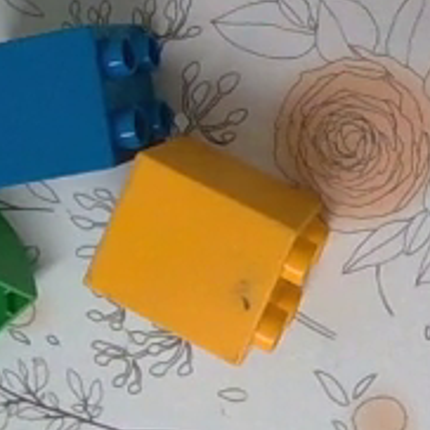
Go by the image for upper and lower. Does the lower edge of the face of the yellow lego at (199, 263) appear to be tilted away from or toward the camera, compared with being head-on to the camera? away from the camera
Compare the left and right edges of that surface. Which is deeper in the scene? the left edge
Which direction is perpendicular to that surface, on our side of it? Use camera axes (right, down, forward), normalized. [-0.27, 0.20, -0.94]
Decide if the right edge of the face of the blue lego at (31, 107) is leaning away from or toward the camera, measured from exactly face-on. toward the camera
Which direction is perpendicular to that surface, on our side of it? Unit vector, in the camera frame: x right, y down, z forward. [-0.28, 0.21, -0.94]
